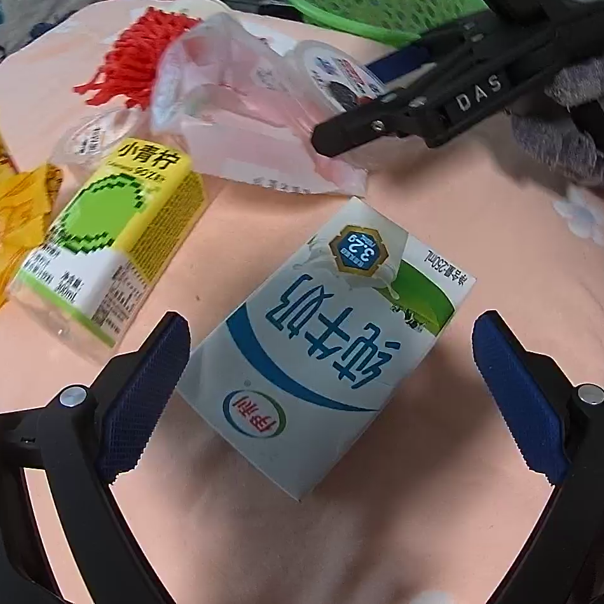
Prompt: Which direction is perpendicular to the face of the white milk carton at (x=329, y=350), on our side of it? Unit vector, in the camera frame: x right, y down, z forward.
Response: (-0.03, -0.40, -0.92)

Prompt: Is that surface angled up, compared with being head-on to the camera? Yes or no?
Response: Yes

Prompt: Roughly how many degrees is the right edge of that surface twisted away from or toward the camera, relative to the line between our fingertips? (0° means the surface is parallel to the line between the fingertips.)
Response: 1° away

